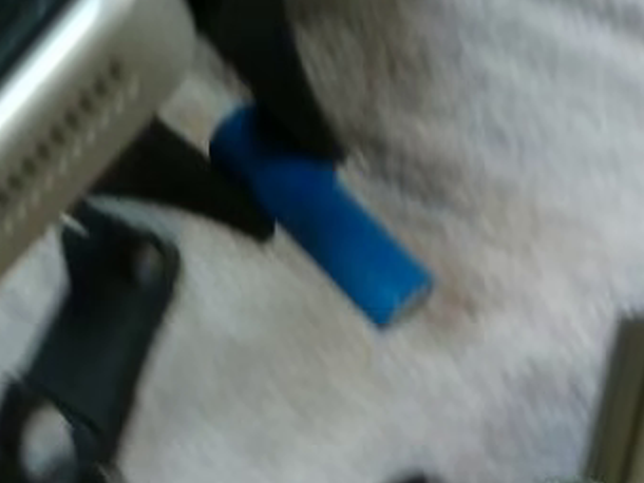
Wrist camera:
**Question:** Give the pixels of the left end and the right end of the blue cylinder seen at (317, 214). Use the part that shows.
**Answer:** (222, 123) and (414, 307)

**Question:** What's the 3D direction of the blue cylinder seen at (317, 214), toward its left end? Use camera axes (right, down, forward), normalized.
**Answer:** (-0.67, -0.66, 0.34)

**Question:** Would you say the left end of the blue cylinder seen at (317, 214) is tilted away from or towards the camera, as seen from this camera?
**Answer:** away from the camera

